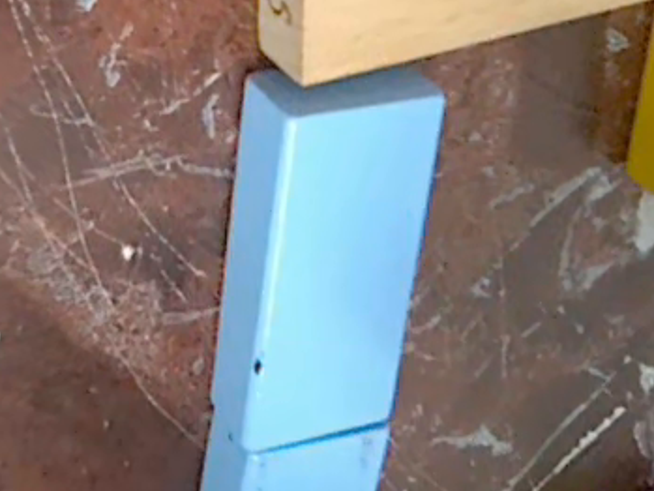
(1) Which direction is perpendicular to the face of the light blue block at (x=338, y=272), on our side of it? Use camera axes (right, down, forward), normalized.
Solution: (0.48, 0.52, -0.70)
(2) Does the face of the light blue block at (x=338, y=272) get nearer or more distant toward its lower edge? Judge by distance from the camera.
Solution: more distant
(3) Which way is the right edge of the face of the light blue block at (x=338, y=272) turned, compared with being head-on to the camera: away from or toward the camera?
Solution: away from the camera
